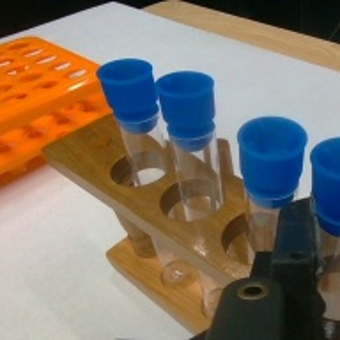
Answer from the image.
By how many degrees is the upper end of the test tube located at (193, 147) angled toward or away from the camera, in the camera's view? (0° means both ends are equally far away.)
Toward the camera by 36°.
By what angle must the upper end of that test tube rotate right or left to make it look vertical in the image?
Turn it right by 9°.
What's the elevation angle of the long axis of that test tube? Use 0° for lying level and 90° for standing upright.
85°.
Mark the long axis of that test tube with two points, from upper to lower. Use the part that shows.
(182, 71) and (205, 219)
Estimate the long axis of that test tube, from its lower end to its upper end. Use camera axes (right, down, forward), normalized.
x=-0.15, y=-0.78, z=-0.60
